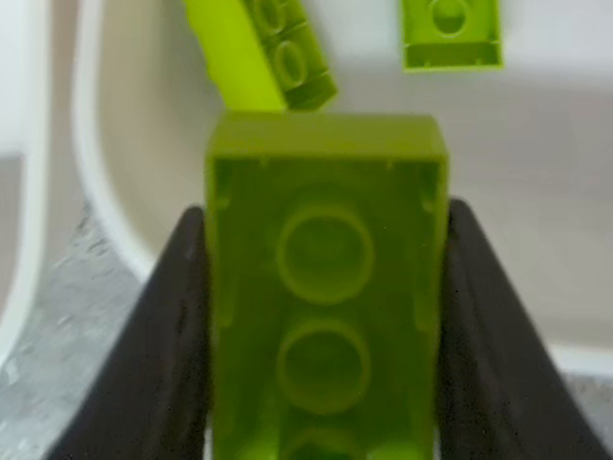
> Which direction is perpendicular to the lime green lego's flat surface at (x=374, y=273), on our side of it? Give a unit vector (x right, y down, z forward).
[-0.02, 0.40, -0.92]
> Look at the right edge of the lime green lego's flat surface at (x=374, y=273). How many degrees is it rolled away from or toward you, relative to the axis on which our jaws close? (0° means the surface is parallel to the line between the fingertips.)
0°
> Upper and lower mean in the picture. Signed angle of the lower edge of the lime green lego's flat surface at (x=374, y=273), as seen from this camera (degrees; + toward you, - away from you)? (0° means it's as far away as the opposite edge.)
-26
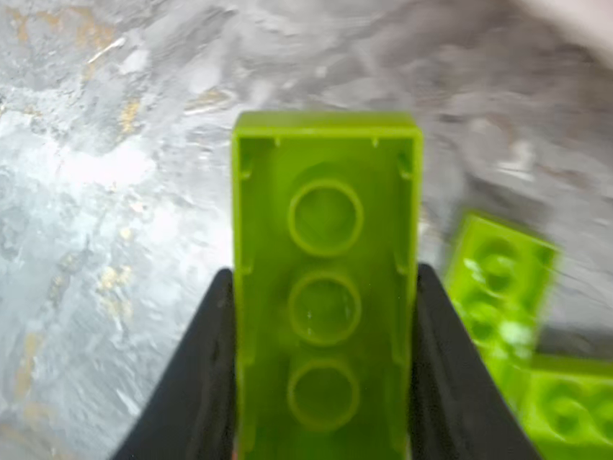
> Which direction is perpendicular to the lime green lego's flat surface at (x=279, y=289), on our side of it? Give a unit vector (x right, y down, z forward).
[0.03, 0.40, -0.91]
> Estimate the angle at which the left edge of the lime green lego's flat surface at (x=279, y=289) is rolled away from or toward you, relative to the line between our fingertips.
toward me by 4°
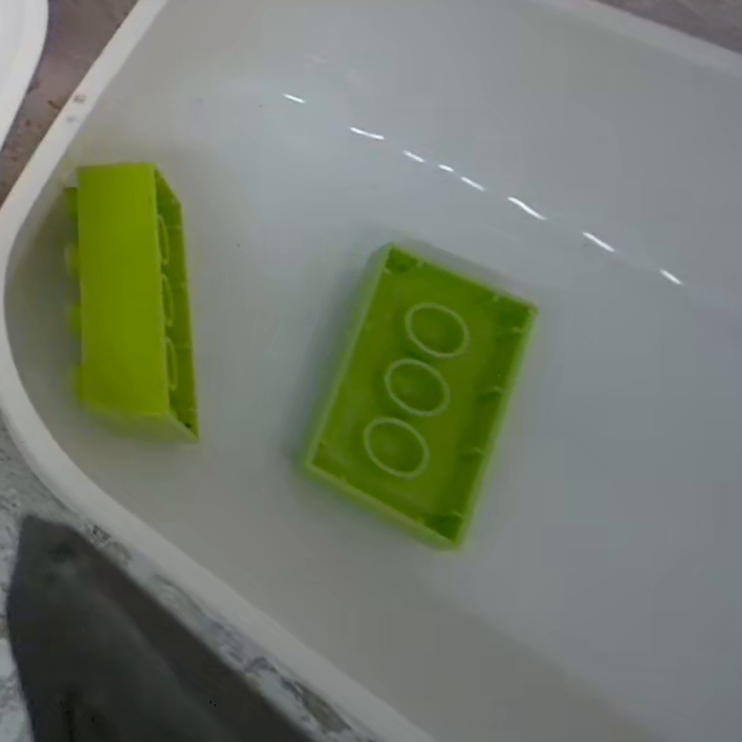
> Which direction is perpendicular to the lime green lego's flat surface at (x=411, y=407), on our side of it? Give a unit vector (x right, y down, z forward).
[0.37, -0.20, -0.91]
